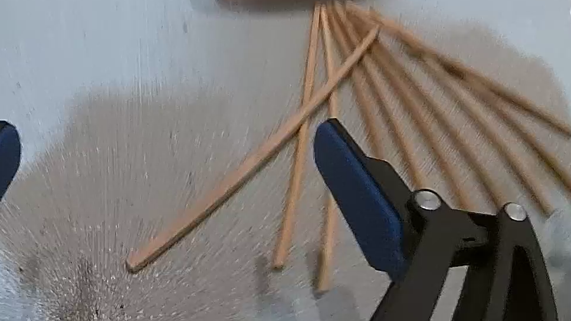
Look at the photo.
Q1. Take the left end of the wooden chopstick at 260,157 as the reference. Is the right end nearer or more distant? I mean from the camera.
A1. more distant

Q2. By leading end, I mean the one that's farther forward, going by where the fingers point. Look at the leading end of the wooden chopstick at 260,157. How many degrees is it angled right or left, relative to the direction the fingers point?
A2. 53° right

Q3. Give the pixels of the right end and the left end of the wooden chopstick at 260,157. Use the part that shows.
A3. 377,28 and 126,267

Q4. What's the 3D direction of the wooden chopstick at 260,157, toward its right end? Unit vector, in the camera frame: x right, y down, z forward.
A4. (0.59, -0.62, 0.52)

